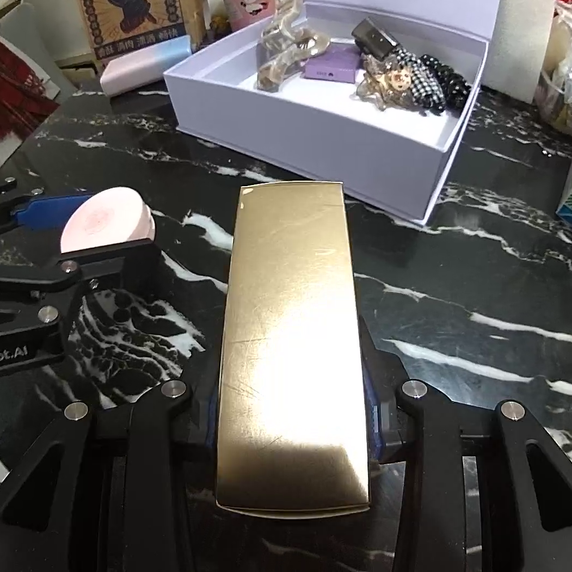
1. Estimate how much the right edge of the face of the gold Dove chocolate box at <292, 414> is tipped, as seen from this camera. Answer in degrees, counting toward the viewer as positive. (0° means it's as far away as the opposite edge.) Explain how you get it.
Normal (right, down, forward): x=-0.06, y=-0.44, z=-0.90
Result: 2
